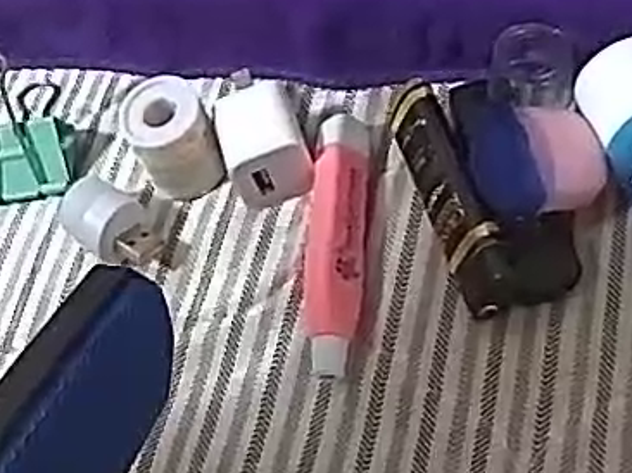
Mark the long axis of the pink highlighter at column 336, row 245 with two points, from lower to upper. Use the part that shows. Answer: column 326, row 377 and column 349, row 113
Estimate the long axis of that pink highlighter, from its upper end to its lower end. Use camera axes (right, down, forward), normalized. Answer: [-0.10, 0.88, -0.46]
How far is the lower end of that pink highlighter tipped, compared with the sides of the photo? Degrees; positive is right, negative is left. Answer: -5
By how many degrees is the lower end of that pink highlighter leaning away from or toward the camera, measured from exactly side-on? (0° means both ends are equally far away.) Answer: Toward by 27 degrees.
